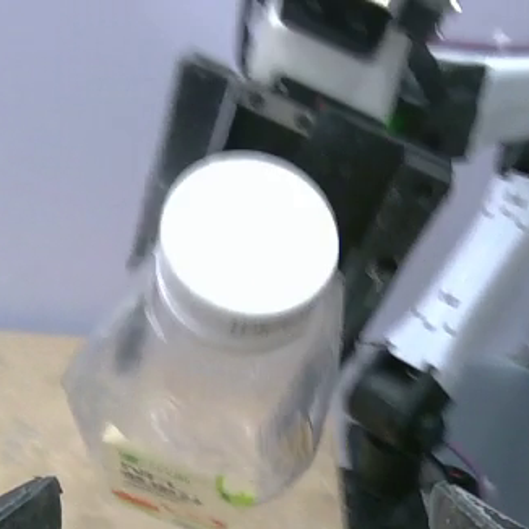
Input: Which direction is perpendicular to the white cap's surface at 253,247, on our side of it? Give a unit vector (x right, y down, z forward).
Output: [0.12, -0.44, -0.89]
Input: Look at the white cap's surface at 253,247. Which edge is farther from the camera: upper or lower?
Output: upper
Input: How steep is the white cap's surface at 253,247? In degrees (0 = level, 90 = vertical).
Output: 40°
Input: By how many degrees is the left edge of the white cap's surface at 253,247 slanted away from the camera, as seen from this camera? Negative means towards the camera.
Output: -7
